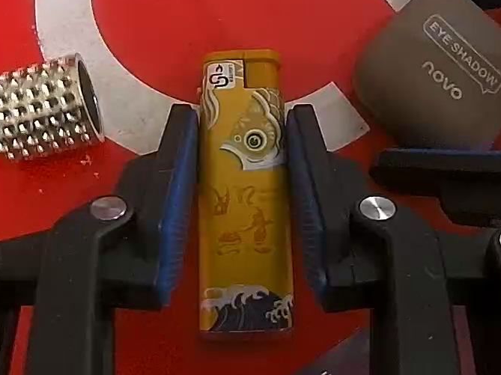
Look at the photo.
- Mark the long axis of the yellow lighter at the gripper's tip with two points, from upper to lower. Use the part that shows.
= (242, 49) and (244, 337)
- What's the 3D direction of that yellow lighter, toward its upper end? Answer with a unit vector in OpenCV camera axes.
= x=-0.01, y=-0.98, z=0.22
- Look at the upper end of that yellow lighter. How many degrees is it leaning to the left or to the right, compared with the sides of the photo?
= 0°
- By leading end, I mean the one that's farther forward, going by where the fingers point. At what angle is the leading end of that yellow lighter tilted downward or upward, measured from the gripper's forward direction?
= Upward by 39°
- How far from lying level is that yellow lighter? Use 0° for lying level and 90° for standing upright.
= 2°
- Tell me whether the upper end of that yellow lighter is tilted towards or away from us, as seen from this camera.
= Away from us
